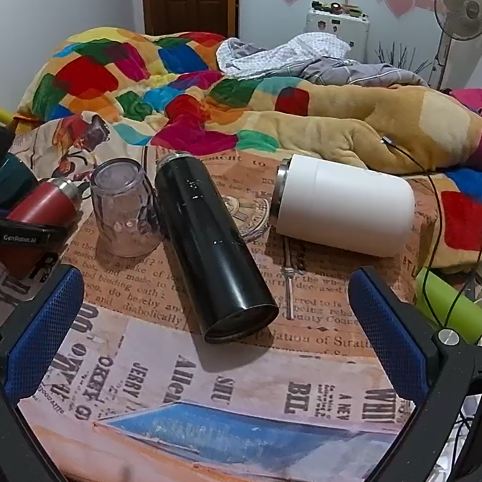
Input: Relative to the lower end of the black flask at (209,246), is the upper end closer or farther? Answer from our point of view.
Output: farther
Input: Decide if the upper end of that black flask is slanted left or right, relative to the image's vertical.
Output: left
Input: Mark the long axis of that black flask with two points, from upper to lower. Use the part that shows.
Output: (170,156) and (249,335)
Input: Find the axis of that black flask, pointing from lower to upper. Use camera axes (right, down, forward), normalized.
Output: (-0.39, -0.74, 0.55)
